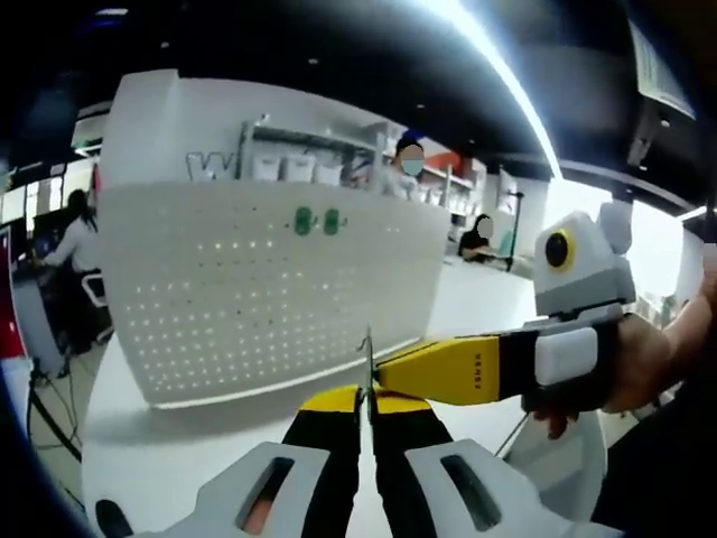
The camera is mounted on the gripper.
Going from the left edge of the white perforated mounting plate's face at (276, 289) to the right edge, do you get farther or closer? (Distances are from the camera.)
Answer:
Farther
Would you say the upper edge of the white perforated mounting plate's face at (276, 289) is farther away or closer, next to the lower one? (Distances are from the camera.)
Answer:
Closer
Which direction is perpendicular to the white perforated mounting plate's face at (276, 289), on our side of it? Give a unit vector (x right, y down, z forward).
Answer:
(0.58, 0.29, -0.76)
